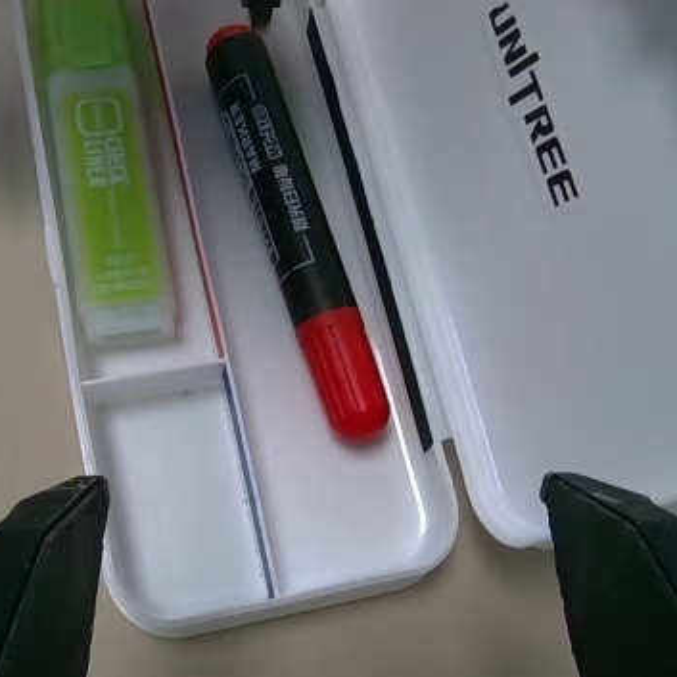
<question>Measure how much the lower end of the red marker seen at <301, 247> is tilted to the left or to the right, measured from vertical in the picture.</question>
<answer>right by 20°</answer>
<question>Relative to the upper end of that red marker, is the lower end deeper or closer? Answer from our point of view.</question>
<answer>closer</answer>
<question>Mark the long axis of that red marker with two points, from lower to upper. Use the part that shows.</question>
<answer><369, 440> and <223, 29></answer>
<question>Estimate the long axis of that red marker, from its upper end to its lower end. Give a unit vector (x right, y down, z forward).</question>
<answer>x=0.33, y=0.90, z=-0.30</answer>
